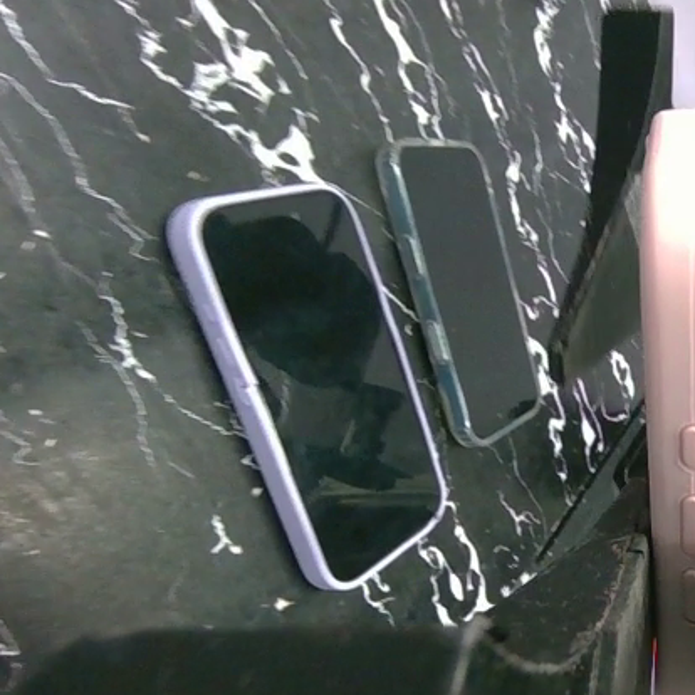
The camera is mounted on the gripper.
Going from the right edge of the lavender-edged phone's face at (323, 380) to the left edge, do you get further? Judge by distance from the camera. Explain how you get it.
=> Normal (right, down, forward): (0.69, -0.11, -0.71)
Result: No.
